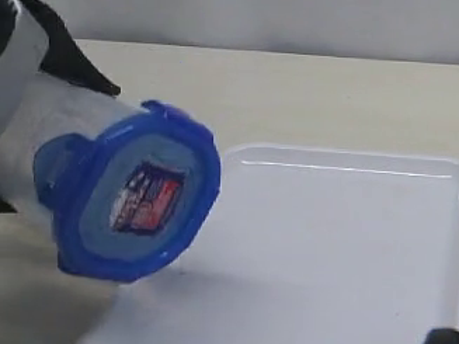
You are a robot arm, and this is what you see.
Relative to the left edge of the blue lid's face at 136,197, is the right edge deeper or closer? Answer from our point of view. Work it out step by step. Normal (right, down, forward): [0.65, 0.41, -0.64]
Result: deeper
